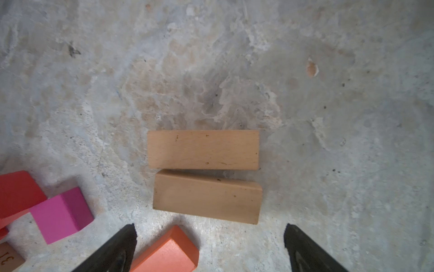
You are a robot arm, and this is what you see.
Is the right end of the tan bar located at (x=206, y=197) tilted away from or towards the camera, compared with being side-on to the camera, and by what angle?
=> 1 deg towards
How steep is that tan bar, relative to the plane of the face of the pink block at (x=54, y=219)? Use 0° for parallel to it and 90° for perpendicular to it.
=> 0 deg
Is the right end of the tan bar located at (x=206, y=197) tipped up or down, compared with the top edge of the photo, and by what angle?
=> 10 deg down
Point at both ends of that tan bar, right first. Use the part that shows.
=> (x=261, y=206) and (x=152, y=187)
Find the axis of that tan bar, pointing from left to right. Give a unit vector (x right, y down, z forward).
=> (0.99, 0.15, 0.00)
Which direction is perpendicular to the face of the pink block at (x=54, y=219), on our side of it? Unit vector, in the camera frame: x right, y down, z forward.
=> (-0.01, 0.05, -1.00)
